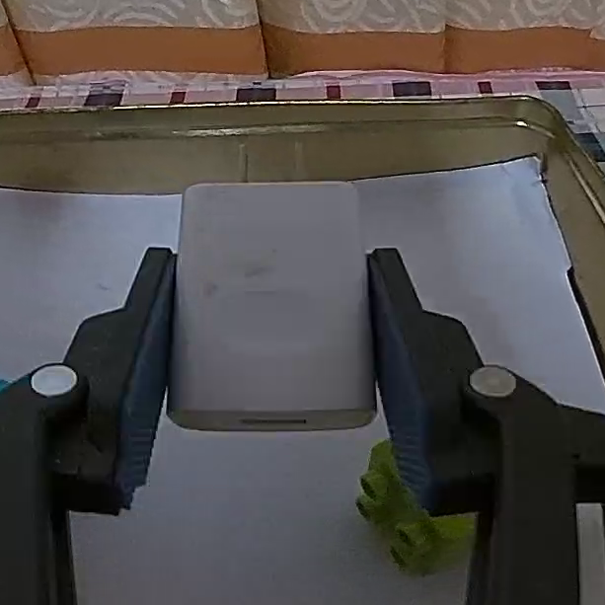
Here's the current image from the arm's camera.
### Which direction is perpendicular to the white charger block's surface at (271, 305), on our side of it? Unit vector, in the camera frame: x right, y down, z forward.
x=-0.02, y=-0.39, z=-0.92

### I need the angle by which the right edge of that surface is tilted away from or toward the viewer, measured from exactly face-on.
Toward by 4°.

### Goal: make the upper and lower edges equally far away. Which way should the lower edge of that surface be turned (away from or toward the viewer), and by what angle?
Turn it away from the viewer by 23°.

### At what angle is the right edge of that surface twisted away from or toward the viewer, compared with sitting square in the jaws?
Toward by 4°.

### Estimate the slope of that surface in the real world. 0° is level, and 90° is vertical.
16°.

